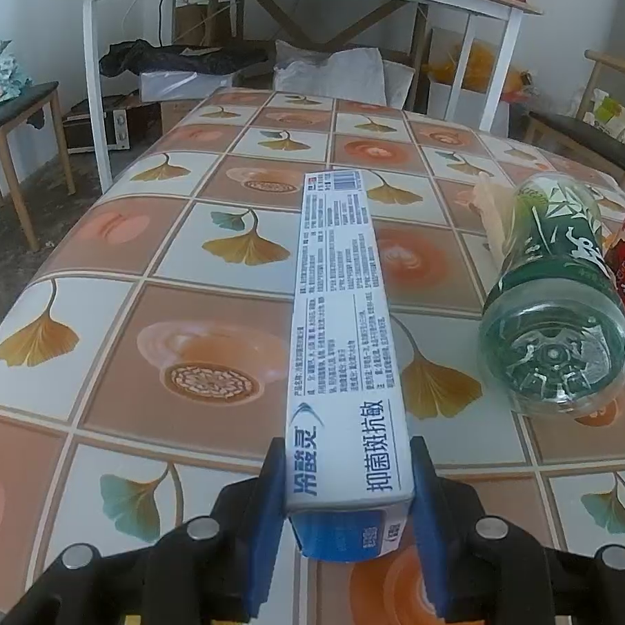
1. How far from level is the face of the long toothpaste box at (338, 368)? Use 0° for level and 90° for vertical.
13 degrees
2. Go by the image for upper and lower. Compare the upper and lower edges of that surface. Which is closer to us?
lower
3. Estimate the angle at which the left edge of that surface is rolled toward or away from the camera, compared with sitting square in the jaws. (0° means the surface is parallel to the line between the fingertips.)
6 degrees away
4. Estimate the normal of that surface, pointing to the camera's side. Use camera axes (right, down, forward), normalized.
(-0.14, -0.72, -0.68)
